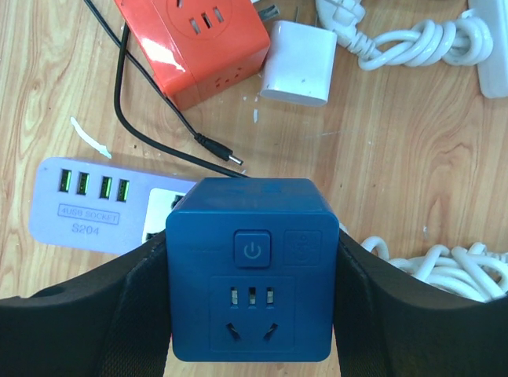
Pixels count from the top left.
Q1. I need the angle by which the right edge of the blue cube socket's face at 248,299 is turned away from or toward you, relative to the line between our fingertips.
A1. Away by 1°.

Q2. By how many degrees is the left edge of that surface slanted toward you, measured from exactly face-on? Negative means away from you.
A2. -3

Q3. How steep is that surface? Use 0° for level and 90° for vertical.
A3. 10°.

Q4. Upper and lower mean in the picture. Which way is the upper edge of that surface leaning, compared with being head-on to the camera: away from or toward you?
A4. Toward.

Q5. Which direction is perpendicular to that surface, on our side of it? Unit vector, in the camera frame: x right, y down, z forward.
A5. (-0.03, 0.20, -0.98)

